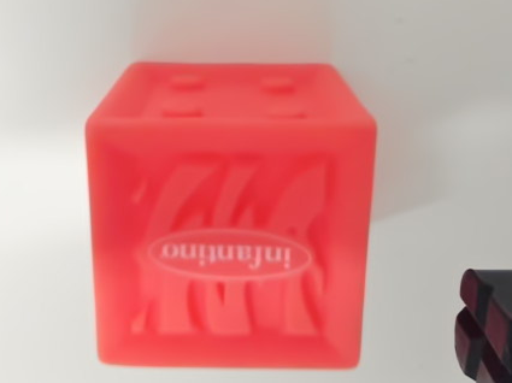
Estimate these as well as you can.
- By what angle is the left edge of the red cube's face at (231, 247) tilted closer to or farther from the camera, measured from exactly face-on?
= closer by 1°
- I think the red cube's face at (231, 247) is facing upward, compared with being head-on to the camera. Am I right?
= no
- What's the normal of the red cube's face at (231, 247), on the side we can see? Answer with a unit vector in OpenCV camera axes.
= (0.05, 0.35, -0.93)
